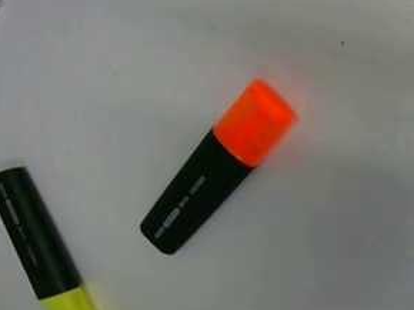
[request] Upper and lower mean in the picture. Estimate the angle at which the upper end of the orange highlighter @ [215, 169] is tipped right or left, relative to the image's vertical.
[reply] 39° right
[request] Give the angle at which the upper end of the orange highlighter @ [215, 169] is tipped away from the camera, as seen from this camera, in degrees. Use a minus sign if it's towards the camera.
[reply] -29
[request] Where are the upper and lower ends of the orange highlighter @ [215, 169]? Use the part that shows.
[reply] [276, 92] and [154, 246]
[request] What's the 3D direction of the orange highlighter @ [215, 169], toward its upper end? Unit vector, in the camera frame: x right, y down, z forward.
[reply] x=0.54, y=-0.70, z=-0.46
